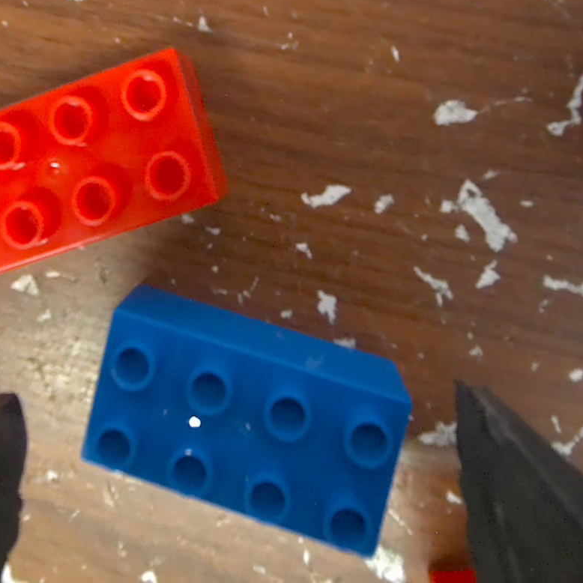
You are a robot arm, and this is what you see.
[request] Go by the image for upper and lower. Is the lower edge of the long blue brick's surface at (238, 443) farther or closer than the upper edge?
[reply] Farther
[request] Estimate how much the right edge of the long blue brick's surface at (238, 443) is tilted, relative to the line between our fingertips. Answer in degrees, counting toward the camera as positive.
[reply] 6
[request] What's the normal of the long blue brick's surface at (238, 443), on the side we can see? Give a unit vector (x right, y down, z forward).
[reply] [0.02, 0.23, -0.97]
